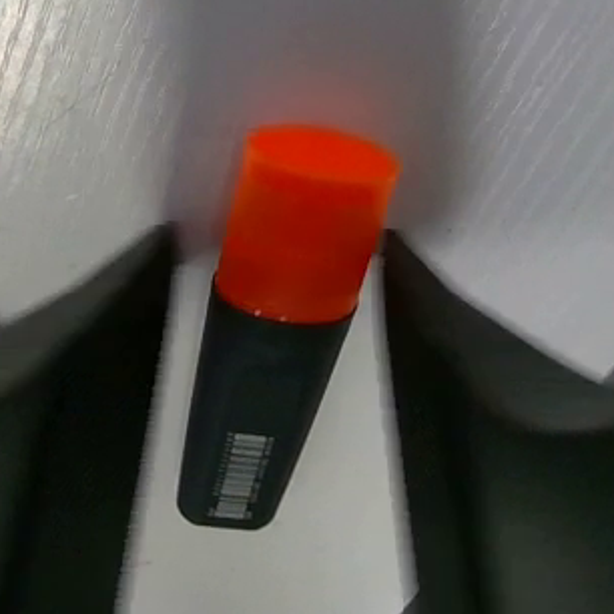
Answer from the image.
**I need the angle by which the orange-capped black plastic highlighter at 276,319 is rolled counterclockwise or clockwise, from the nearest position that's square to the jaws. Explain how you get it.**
Ends: upper 324,128; lower 223,531
Axis, lower to upper (right, down, forward): x=0.20, y=-0.73, z=-0.66
Fingers: x=0.01, y=-0.88, z=0.47
Result: 12° clockwise

